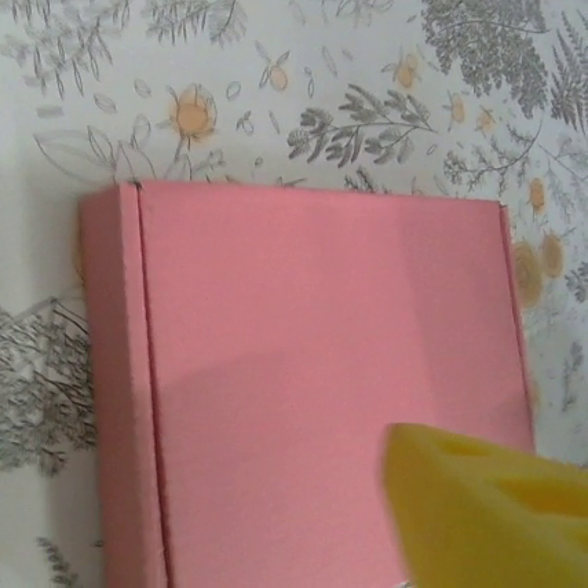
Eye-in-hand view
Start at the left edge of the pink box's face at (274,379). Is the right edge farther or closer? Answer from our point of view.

farther

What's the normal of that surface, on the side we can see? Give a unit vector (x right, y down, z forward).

(0.72, -0.11, -0.69)

